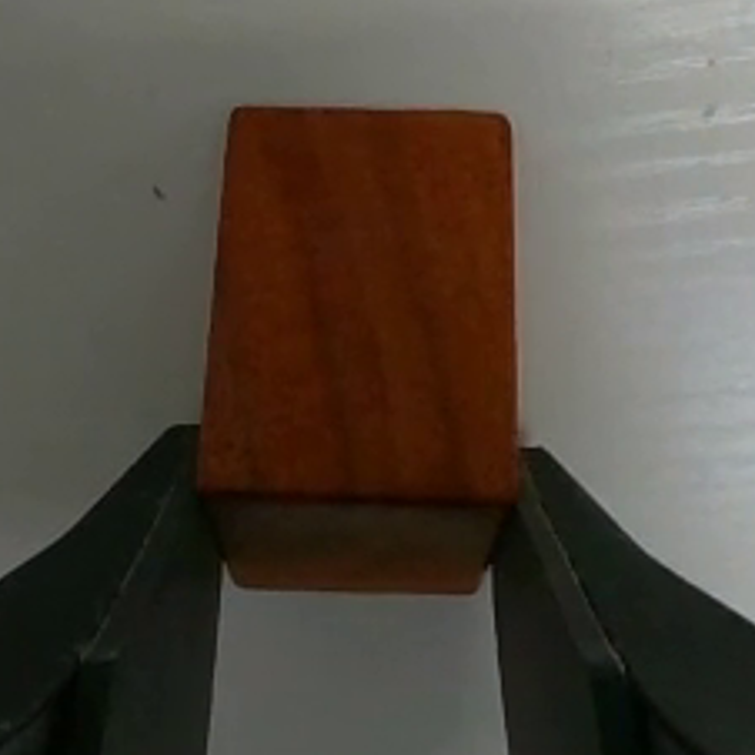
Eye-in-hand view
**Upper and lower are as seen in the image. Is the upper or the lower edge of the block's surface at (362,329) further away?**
Upper.

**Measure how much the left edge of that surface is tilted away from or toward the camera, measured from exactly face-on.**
Toward by 4°.

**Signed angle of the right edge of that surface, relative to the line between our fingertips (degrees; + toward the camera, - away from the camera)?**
-4

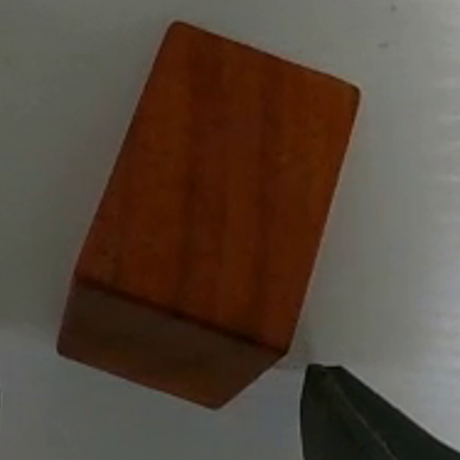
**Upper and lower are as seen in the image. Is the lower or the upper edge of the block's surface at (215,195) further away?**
Upper.

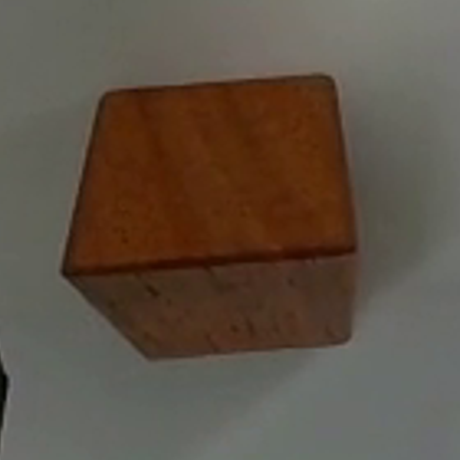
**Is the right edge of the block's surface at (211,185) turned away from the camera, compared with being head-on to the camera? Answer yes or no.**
No.

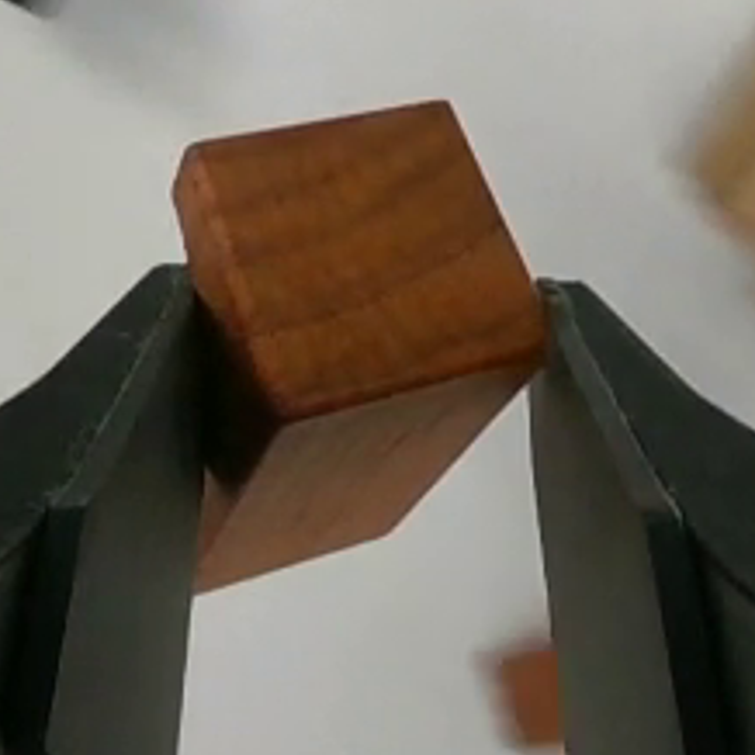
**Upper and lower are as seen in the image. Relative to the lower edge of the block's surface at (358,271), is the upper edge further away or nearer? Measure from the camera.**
Further away.

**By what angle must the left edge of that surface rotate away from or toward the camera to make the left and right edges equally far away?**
Turn it away from the camera by 11°.

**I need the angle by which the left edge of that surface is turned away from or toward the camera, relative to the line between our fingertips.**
Toward by 11°.

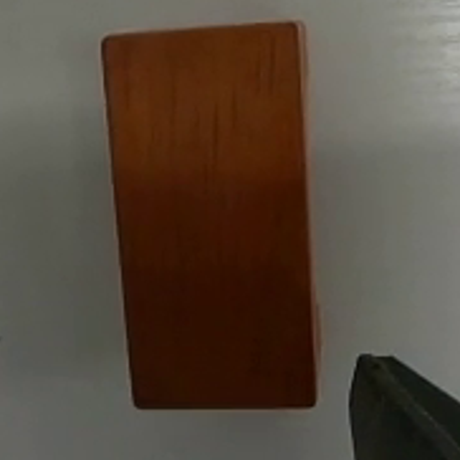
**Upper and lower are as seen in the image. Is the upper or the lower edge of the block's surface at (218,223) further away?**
Lower.

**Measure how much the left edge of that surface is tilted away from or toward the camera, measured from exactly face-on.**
Away by 7°.

